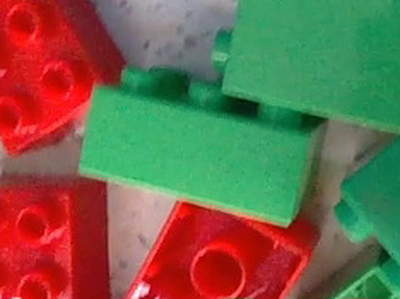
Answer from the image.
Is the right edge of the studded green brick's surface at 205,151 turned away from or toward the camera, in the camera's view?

Toward

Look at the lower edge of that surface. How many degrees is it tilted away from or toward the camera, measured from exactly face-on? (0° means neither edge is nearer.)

10 degrees away

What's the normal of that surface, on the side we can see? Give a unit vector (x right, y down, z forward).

[-0.32, 0.16, -0.93]

